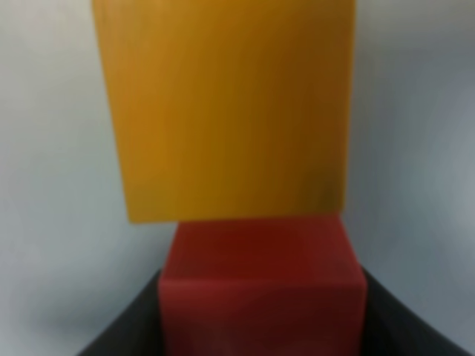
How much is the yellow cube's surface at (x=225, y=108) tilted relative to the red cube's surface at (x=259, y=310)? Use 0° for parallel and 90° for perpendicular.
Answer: 6°
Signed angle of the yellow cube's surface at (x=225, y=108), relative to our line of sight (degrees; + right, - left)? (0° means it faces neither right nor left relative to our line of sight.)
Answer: 2
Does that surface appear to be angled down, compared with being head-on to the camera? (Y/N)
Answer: Y
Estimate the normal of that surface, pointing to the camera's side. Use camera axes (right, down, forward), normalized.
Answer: [0.06, 0.34, -0.94]
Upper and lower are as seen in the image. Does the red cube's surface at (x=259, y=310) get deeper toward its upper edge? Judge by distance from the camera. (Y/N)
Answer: N
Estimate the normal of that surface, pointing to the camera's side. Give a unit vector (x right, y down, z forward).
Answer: [-0.03, 0.32, -0.95]
